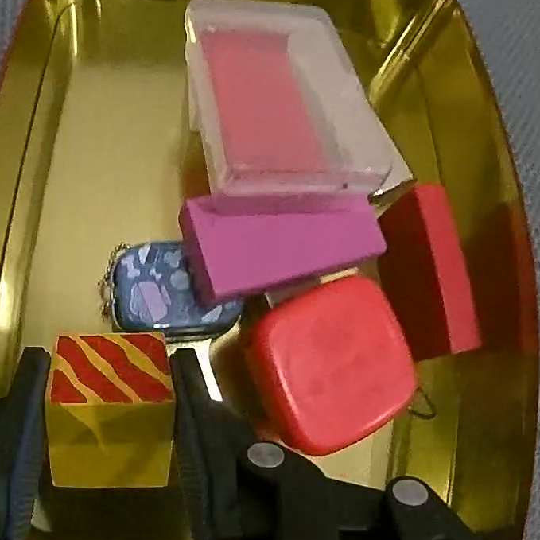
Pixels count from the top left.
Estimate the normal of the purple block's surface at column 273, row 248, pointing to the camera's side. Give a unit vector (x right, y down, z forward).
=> x=0.27, y=-0.41, z=-0.87
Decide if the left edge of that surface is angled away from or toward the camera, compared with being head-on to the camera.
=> toward the camera
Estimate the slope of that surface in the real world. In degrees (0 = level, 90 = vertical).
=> 8 degrees
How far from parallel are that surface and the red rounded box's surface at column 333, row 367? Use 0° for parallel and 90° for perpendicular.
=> 5 degrees
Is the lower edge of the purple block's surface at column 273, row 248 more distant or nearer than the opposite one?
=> nearer
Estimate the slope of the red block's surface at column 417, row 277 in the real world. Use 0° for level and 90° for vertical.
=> 74 degrees
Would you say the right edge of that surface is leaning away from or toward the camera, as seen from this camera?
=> toward the camera
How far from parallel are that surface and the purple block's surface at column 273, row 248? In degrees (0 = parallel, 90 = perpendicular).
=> 77 degrees
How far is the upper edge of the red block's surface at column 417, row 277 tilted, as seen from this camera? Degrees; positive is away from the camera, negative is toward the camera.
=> -4
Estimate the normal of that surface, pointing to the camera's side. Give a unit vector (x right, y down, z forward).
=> x=-0.83, y=0.04, z=-0.55
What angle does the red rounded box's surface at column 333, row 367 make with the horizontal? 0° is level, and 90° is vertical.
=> 3 degrees
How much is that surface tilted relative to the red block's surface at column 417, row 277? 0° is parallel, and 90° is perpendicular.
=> 75 degrees
